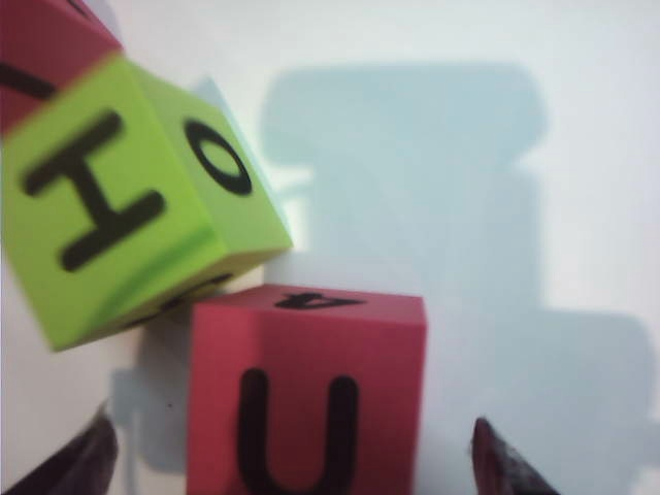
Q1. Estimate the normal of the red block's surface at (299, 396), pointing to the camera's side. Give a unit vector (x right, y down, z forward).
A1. x=-0.19, y=0.04, z=-0.98

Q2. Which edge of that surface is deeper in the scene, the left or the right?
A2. Left.

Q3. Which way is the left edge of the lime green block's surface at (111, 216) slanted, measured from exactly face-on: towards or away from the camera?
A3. Away.

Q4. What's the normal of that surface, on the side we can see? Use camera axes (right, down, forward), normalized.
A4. x=-0.21, y=0.09, z=-0.97

